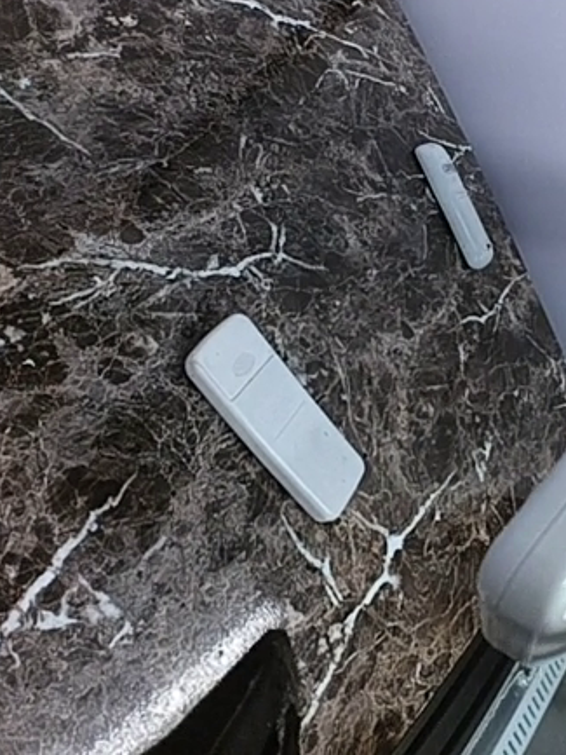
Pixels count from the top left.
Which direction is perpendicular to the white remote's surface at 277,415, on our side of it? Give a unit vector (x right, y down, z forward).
x=0.60, y=-0.27, z=-0.75

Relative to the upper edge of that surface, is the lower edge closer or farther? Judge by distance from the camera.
closer

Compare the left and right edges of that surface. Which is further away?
right

